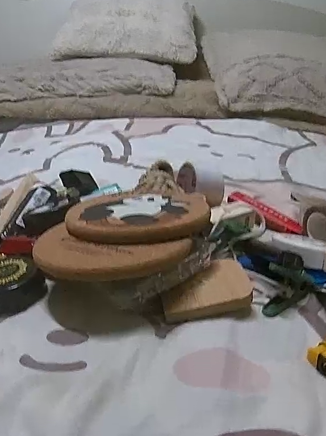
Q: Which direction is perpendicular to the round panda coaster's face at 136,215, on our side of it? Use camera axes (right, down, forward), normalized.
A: (-0.05, -0.95, -0.32)
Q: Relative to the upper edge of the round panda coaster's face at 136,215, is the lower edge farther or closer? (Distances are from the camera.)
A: Closer.
